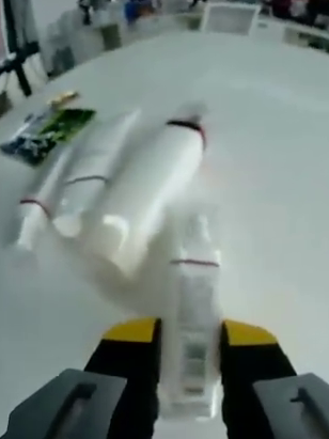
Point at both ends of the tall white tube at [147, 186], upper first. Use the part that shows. [198, 116] and [101, 260]
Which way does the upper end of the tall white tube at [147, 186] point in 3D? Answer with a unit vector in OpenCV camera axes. x=0.43, y=-0.77, z=0.47
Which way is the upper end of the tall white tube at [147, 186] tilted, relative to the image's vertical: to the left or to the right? to the right
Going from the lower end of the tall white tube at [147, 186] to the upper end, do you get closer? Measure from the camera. no
